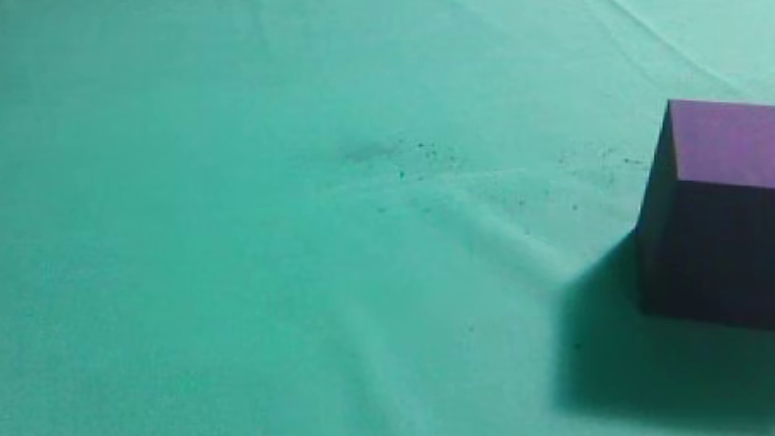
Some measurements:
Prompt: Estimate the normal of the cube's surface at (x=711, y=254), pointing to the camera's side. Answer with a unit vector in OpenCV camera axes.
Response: [-0.24, 0.51, -0.82]

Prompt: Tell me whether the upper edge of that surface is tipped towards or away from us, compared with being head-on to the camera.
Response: towards us

